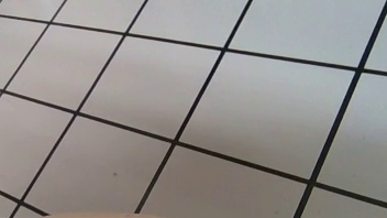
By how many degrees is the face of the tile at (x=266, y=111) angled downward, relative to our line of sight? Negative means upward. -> -35
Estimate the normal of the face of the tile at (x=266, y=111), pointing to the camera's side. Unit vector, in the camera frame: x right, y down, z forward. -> x=-0.14, y=-0.58, z=-0.80
